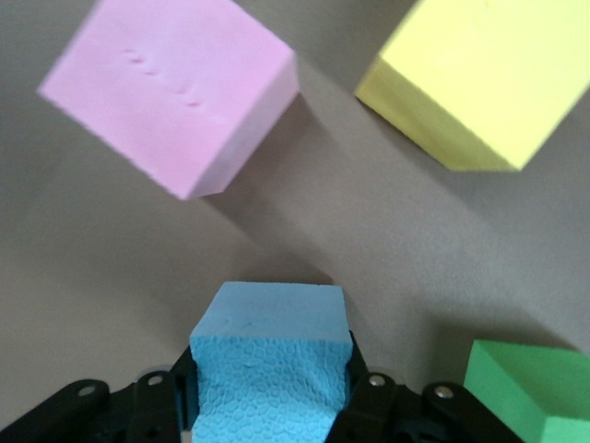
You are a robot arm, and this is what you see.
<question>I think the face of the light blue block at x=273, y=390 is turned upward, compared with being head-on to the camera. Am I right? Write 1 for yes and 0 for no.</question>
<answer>0</answer>
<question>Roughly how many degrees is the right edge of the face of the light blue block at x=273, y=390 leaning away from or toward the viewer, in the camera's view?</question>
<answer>5 degrees toward</answer>
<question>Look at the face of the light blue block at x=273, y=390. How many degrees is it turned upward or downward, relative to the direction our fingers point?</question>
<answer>1 degree down</answer>
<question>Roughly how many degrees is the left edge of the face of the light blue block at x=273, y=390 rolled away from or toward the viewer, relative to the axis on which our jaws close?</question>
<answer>1 degree away</answer>
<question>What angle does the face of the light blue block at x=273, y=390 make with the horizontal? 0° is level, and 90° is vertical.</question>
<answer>3 degrees</answer>
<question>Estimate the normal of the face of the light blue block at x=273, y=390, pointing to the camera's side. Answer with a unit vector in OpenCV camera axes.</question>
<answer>x=-0.02, y=0.09, z=-1.00</answer>
